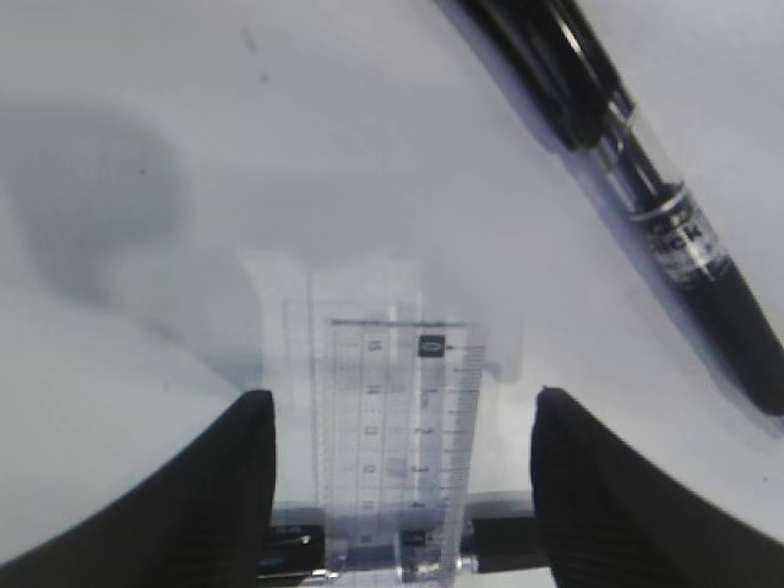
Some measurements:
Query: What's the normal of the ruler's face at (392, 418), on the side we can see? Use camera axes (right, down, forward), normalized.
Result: [0.03, 0.36, -0.93]
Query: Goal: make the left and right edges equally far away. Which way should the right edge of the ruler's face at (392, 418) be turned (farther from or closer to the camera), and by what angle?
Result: Turn it closer to the camera by 2°.
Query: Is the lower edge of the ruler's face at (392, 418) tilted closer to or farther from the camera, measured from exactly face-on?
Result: Farther.
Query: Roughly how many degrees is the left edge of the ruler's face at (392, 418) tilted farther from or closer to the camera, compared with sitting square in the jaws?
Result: Closer by 2°.
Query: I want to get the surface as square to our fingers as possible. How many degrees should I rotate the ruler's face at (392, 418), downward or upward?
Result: Turn it down by 2°.
